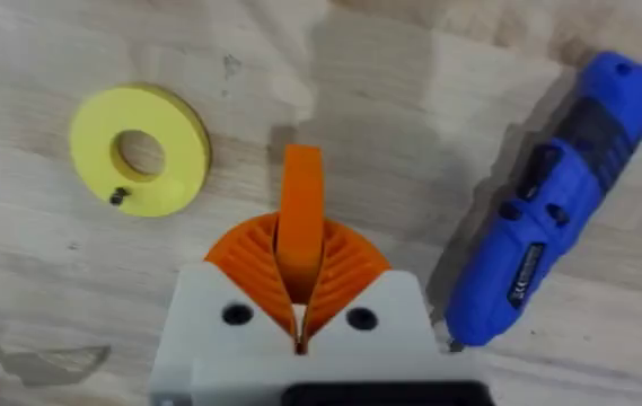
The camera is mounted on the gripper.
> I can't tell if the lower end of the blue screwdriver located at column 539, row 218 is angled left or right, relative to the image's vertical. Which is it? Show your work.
Ends: lower column 455, row 352; upper column 640, row 58
Result: Left.
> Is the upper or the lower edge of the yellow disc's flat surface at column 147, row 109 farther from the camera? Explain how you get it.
Normal (right, down, forward): [0.04, 0.49, -0.87]
Result: The lower edge.
